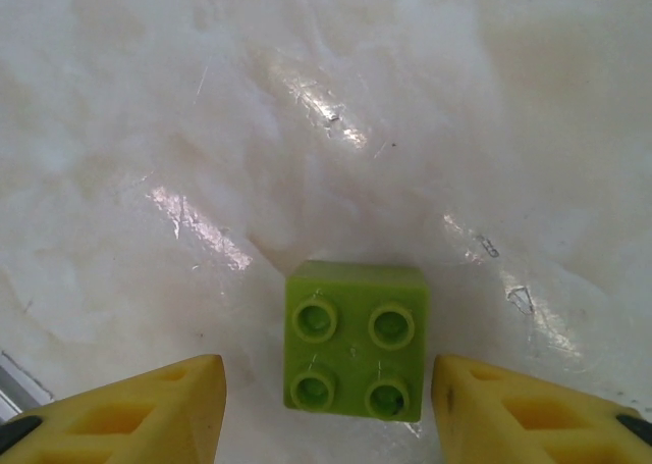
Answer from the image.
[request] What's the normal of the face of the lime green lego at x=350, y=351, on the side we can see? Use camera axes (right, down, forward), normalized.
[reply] x=-0.17, y=0.15, z=-0.97
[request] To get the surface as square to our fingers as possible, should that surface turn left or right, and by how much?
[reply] turn it right by 11°
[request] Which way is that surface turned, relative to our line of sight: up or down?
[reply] down
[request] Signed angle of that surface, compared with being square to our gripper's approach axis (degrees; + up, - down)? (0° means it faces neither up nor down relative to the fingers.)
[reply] 18
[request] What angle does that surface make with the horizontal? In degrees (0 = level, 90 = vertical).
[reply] 2°
